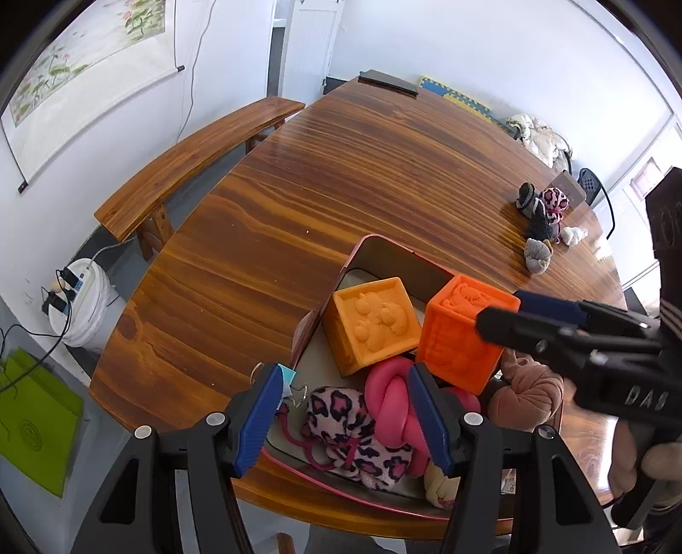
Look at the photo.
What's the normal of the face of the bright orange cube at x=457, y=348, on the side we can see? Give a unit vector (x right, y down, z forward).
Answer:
(-0.48, 0.27, -0.84)
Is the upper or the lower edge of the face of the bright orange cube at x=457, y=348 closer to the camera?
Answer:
Upper
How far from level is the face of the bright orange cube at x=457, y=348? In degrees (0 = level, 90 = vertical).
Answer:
61 deg
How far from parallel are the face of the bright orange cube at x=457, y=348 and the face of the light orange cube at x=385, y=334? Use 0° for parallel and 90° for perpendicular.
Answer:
59 deg
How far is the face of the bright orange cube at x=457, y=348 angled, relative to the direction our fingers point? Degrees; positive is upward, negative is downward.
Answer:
-8
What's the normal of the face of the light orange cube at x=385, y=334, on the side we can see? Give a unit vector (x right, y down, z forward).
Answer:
(0.23, -0.40, -0.89)
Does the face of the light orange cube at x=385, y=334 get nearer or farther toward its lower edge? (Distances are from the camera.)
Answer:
Nearer
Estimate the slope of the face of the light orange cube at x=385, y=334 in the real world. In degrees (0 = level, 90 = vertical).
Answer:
5 deg
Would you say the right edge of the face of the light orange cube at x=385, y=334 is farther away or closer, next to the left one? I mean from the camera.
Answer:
Farther away
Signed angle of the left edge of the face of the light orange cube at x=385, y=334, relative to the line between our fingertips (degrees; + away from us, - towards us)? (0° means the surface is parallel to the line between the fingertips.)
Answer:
-13
